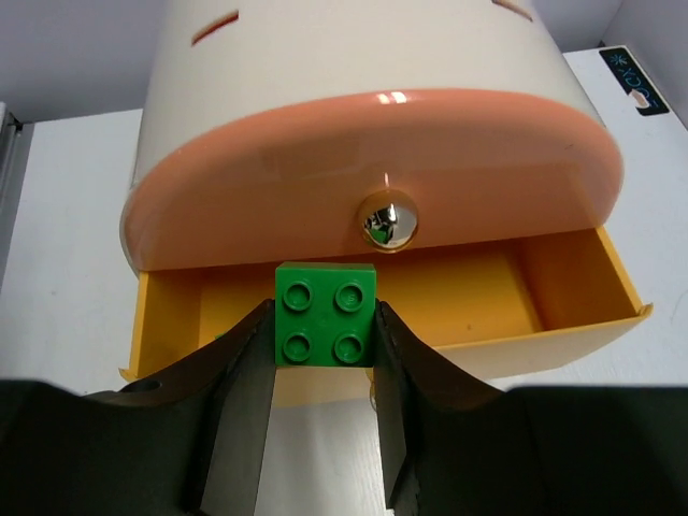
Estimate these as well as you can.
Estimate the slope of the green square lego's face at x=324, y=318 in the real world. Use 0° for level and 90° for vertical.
26 degrees
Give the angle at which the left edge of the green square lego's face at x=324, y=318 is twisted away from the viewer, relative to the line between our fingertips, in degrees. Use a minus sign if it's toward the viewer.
0
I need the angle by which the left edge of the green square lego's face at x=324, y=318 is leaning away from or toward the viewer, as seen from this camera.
away from the viewer by 3 degrees
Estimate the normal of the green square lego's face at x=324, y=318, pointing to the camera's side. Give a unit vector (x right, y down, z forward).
[-0.01, -0.03, -1.00]
